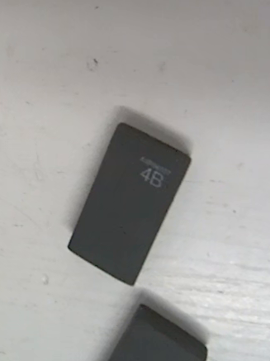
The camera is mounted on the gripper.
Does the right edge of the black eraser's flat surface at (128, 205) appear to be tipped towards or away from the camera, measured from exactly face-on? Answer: towards
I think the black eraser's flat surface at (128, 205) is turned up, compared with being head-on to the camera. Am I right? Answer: nope
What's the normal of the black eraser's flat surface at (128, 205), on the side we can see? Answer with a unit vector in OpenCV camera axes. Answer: x=-0.22, y=0.27, z=-0.94
